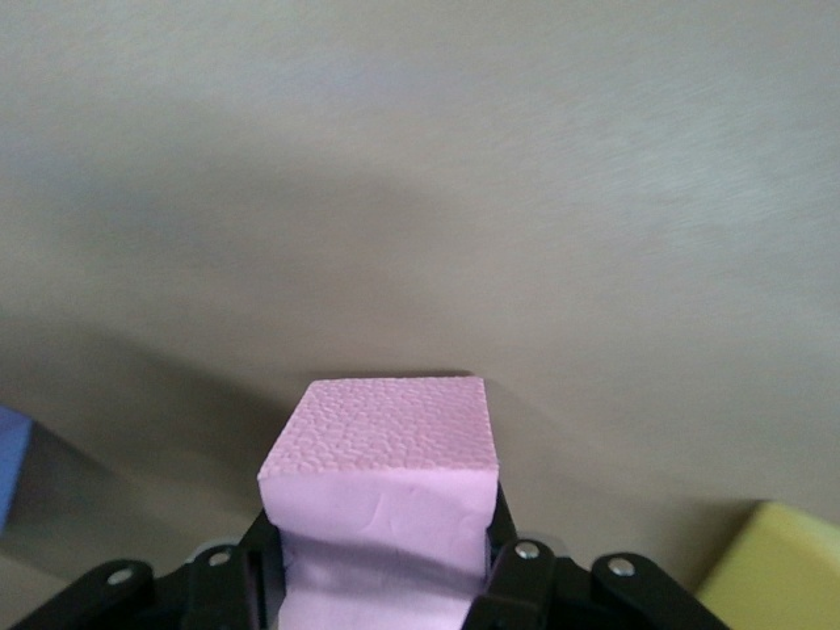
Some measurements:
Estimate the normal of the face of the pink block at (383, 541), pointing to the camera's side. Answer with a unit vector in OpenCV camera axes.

(0.00, 0.26, -0.97)

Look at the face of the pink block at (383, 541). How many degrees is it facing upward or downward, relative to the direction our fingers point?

9° down

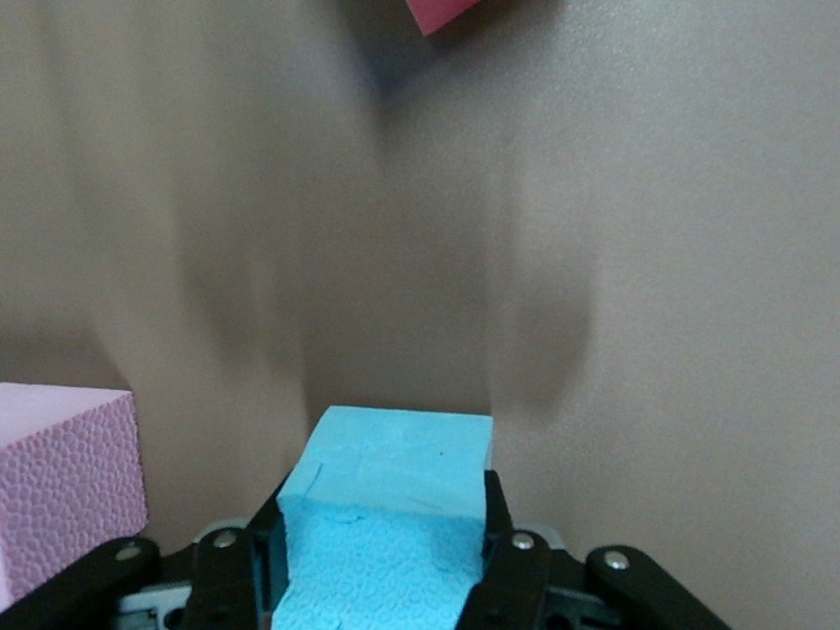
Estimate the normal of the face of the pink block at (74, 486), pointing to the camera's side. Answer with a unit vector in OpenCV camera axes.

(0.98, 0.02, -0.18)

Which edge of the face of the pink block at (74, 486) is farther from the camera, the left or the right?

right

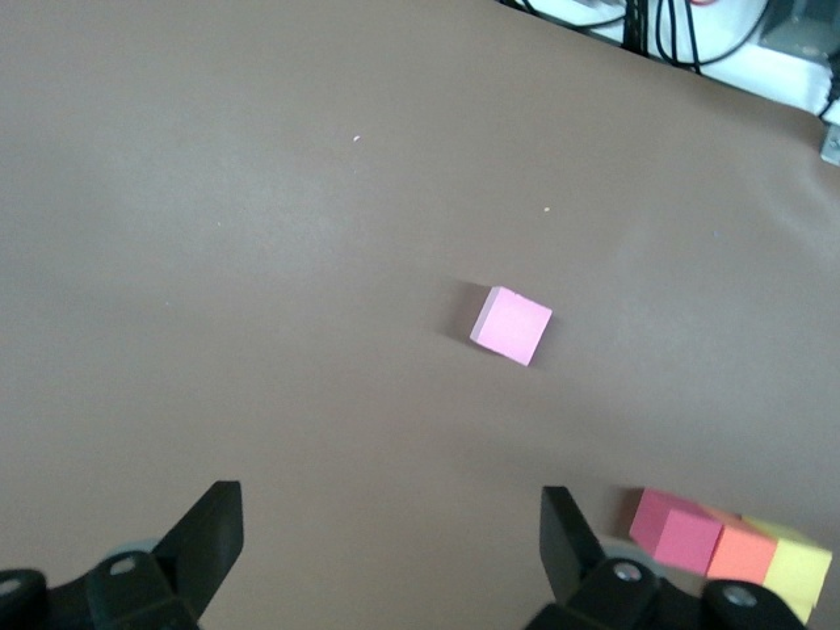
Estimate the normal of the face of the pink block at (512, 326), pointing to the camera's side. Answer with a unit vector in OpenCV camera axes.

(0.01, 0.05, -1.00)

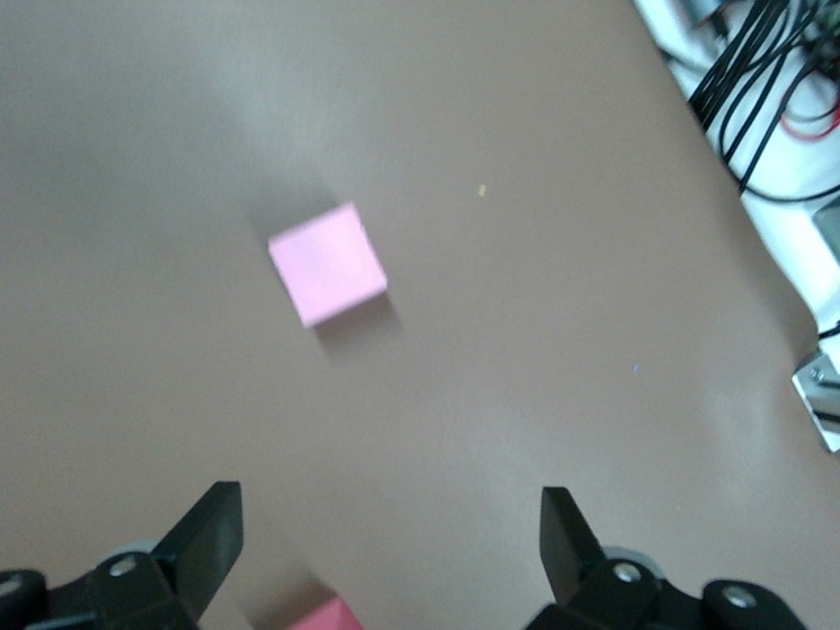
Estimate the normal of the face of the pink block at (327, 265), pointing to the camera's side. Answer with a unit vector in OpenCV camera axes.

(0.10, -0.01, -0.99)

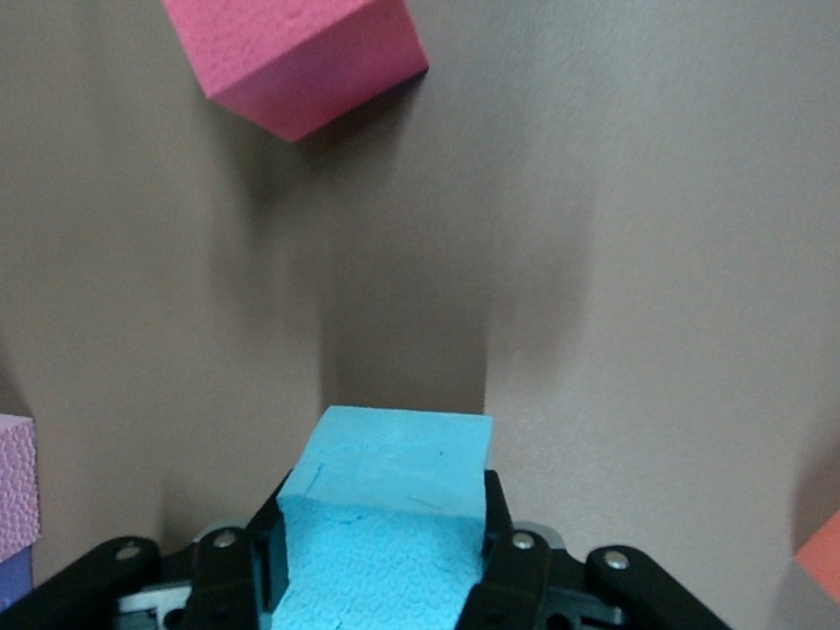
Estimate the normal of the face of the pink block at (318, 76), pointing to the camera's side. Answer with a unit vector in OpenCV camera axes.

(0.42, 0.91, 0.04)

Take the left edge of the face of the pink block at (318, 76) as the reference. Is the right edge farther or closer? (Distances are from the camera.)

farther

